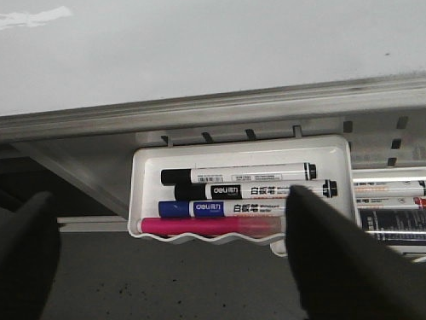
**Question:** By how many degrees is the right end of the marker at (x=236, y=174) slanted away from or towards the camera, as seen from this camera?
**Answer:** 13° towards

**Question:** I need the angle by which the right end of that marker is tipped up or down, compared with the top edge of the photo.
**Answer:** 2° up

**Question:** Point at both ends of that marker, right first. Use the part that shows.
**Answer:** (x=316, y=171) and (x=161, y=177)

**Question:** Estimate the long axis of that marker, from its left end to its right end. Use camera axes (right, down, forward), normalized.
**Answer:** x=0.96, y=-0.06, z=-0.26

